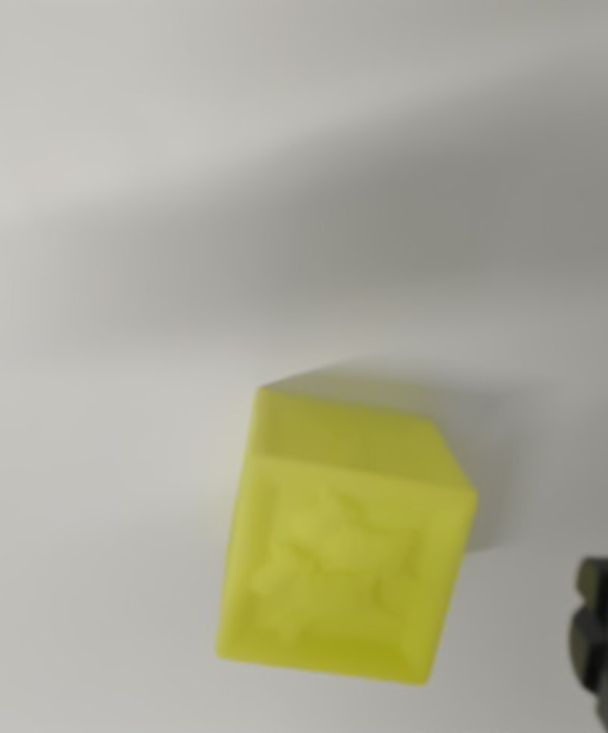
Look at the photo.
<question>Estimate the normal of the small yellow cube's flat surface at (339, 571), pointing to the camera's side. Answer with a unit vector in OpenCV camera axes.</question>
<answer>(0.05, 0.27, -0.96)</answer>
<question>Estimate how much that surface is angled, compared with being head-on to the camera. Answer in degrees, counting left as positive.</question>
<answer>-6</answer>
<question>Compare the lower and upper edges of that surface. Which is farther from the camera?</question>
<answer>lower</answer>
